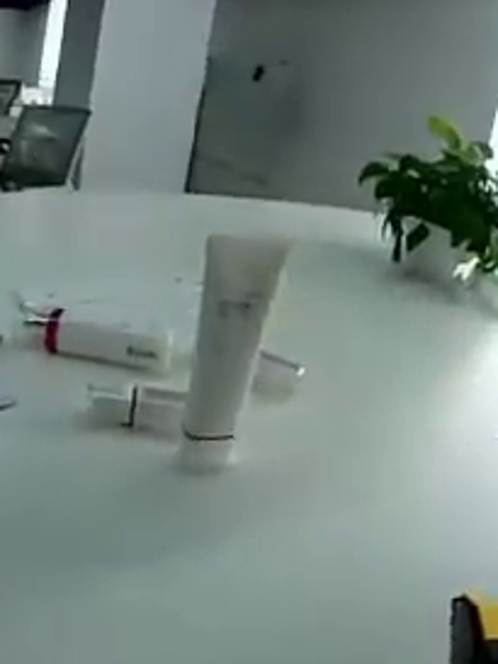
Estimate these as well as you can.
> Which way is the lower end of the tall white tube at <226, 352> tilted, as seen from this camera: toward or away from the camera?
Away from the camera
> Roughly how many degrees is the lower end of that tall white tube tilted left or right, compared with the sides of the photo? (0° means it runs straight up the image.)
12 degrees left
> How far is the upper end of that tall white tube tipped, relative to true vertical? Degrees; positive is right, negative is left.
-1
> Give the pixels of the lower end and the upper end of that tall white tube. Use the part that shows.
<199, 471> and <251, 232>
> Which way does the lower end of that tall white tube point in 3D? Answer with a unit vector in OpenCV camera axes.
(-0.21, 0.89, 0.40)
